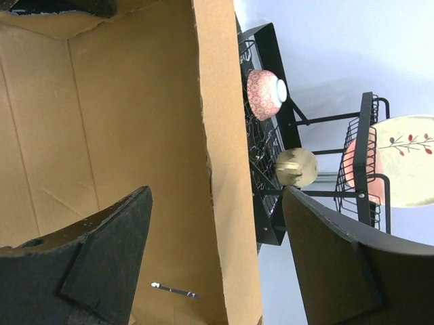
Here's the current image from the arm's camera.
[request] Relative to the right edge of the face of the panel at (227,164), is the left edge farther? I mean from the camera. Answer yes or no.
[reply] No.
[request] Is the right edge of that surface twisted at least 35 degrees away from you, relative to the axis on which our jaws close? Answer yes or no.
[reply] Yes.
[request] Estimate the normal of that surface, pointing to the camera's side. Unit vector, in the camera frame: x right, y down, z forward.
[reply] (0.82, 0.00, -0.57)
